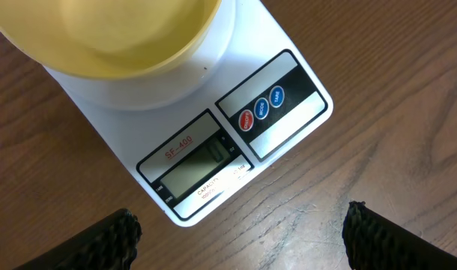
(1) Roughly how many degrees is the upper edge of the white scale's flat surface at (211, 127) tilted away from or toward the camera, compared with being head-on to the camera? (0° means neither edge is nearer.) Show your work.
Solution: Normal (right, down, forward): (0.05, 0.06, -1.00)
Result: Toward by 2°.
